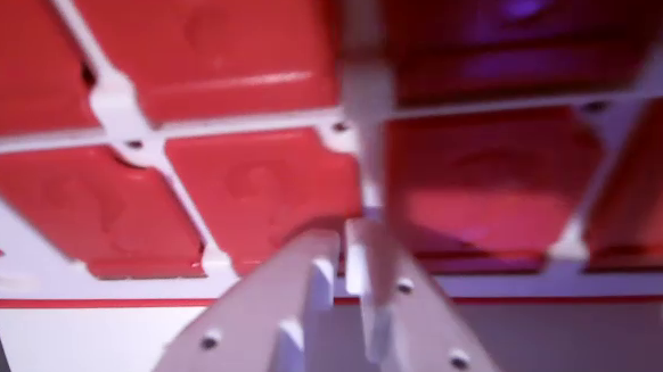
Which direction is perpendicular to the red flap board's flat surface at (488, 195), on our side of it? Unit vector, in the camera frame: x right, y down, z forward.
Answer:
x=-0.02, y=0.74, z=-0.68
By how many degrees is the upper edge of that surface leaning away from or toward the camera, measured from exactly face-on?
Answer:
Toward by 50°.
